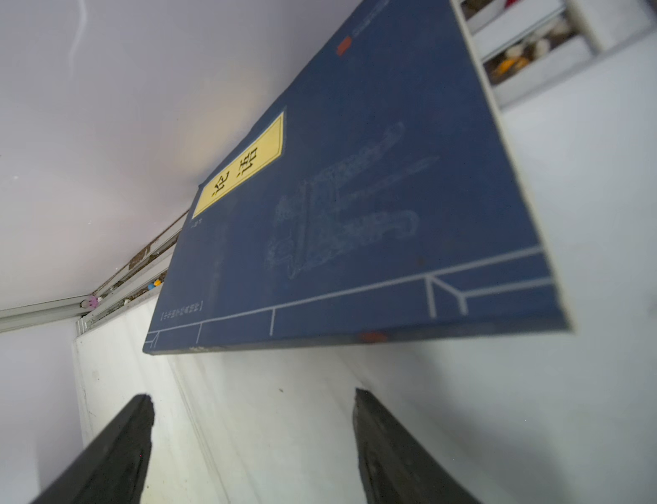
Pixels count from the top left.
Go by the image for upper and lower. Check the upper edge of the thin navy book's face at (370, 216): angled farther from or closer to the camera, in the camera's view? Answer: Farther from the camera
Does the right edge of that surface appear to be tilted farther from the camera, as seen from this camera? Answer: No
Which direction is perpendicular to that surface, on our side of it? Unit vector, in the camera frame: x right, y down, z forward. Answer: [-0.61, -0.36, -0.71]
